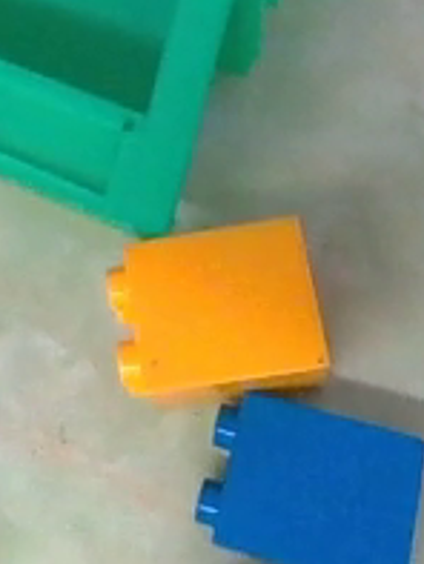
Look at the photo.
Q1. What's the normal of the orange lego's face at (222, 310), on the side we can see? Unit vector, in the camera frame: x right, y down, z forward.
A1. [-0.05, -0.19, -0.98]

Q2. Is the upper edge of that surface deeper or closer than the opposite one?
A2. Deeper

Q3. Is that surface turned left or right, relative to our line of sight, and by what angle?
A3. Left by 2 degrees

